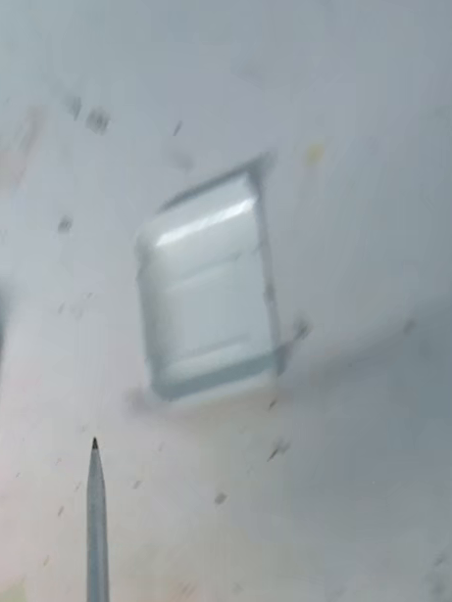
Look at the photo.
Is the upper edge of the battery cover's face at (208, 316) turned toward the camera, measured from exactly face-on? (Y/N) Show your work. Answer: Normal (right, down, forward): (-0.30, -0.36, -0.88)
Result: N
